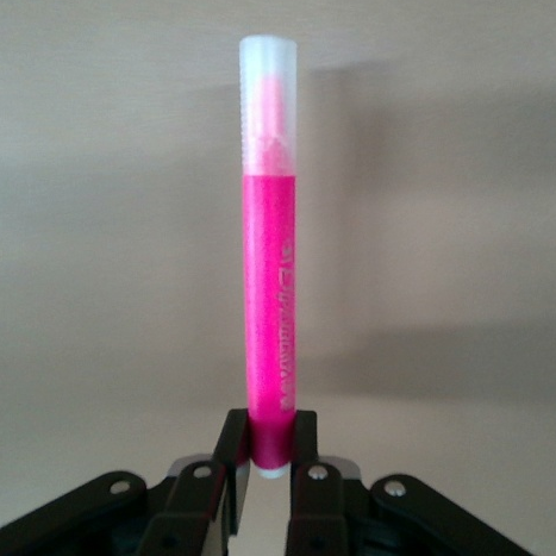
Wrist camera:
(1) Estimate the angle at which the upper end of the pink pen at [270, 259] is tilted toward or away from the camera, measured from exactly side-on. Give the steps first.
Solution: Ends: upper [271, 36]; lower [270, 477]
Axis, lower to upper (right, down, forward): [0.00, -0.98, -0.21]
Result: 12° toward
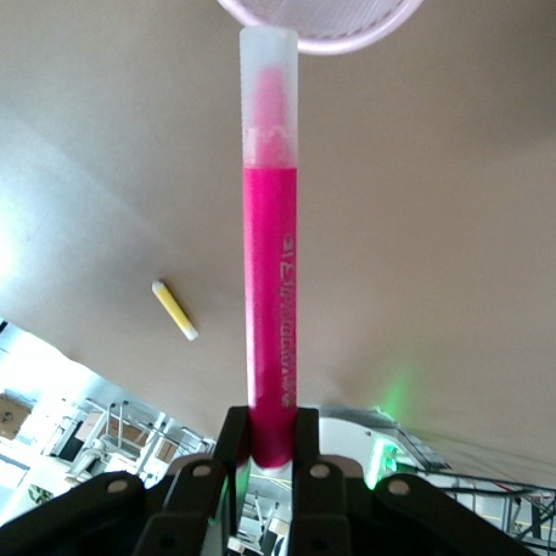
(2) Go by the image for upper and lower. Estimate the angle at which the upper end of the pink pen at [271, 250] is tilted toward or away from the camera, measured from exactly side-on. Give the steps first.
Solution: Ends: upper [268, 27]; lower [274, 467]
Axis, lower to upper (right, down, forward): [-0.01, -0.94, -0.33]
Result: 20° toward
